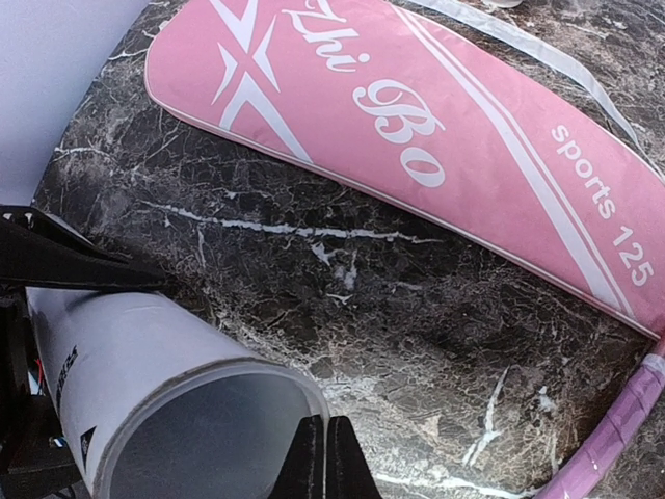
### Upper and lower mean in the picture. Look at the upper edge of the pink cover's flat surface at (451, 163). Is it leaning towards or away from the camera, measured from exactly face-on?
Away from the camera

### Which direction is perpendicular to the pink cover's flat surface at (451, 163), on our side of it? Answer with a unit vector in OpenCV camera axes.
[-0.28, -0.19, -0.94]

